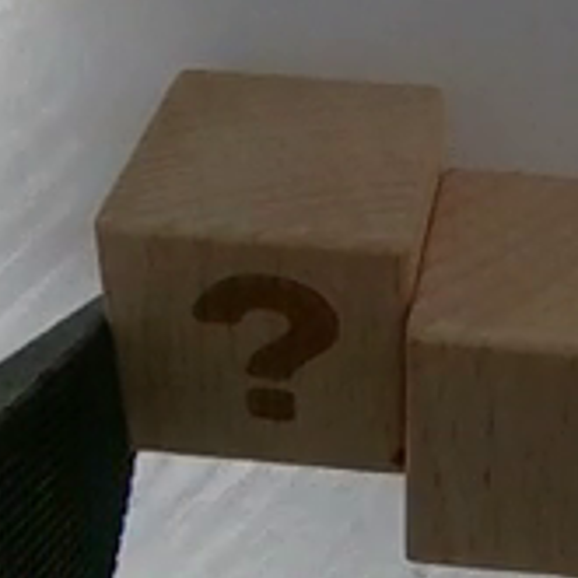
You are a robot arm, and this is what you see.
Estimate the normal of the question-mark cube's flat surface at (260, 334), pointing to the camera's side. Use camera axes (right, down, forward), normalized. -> [-0.20, 0.56, -0.81]
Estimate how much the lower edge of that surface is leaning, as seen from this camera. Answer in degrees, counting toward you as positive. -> -37
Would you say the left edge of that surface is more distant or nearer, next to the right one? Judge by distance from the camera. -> more distant
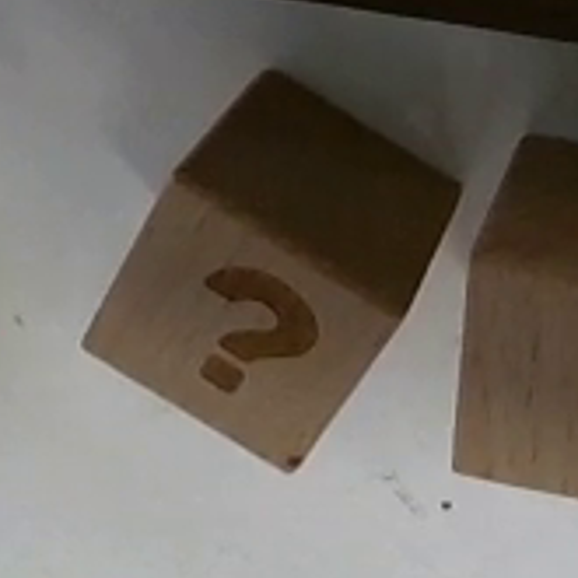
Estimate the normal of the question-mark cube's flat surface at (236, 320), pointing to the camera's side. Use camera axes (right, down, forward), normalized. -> [-0.32, 0.52, -0.79]
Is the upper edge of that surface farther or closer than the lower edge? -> closer
